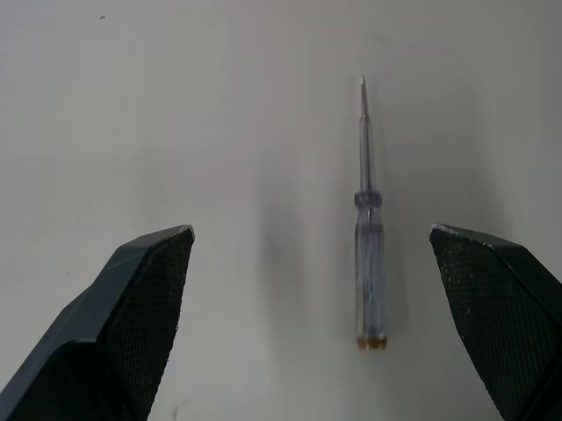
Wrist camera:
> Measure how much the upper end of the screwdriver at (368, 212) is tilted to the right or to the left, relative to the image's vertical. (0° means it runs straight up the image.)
2° left.
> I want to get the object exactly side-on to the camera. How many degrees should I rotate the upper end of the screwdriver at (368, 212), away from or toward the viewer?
Turn it 19° toward the viewer.
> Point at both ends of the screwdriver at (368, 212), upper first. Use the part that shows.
(362, 76) and (373, 349)
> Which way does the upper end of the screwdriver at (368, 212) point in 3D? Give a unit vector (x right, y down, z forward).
(0.03, -0.96, 0.29)
